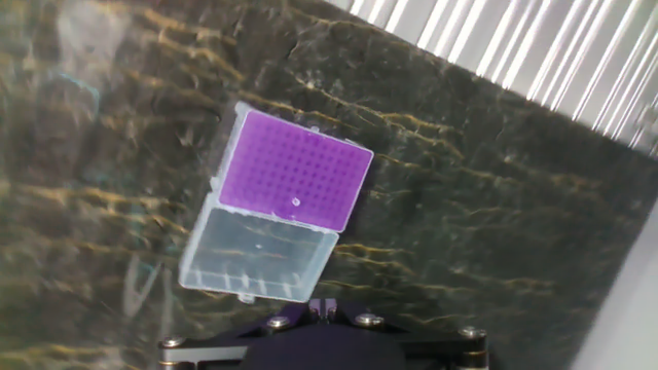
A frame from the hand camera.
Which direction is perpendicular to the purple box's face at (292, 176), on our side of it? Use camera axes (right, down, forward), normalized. (0.36, 0.32, -0.88)
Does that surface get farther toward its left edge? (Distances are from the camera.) No.
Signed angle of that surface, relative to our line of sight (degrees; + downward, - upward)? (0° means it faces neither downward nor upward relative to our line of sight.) 18
